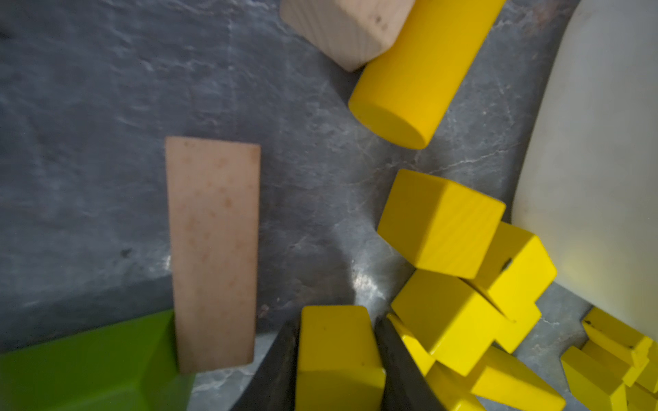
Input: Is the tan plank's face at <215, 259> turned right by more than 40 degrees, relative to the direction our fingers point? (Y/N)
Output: N
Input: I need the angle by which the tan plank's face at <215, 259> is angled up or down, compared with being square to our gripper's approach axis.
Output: 11 degrees up.
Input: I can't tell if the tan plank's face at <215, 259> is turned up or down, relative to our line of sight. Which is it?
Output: Down.
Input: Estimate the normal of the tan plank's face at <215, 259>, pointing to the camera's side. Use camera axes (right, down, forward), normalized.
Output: (0.27, 0.27, -0.93)
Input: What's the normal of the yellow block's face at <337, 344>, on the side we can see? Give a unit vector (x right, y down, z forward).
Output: (0.03, -0.97, -0.25)
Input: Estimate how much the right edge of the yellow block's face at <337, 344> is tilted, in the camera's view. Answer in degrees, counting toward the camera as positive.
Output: -4
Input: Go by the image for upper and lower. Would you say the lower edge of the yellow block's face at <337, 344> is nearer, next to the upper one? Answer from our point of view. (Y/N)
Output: Y
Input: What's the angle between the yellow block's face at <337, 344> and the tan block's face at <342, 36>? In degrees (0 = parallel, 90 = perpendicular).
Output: 28 degrees.
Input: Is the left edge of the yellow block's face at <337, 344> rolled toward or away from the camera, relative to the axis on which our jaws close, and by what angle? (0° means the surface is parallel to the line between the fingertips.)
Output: 2 degrees toward the camera.
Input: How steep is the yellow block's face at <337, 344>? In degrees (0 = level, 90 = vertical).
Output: 89 degrees.
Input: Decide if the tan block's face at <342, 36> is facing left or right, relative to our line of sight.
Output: Left.
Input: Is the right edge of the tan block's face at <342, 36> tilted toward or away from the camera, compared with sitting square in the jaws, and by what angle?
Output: 29 degrees toward the camera.
